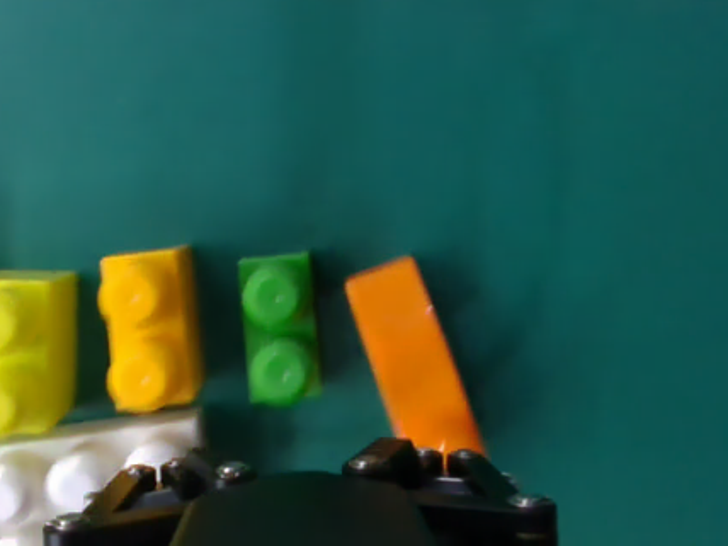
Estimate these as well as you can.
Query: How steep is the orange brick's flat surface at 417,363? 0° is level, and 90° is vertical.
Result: 17°
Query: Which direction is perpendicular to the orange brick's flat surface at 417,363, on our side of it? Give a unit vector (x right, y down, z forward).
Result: [-0.04, -0.17, -0.98]
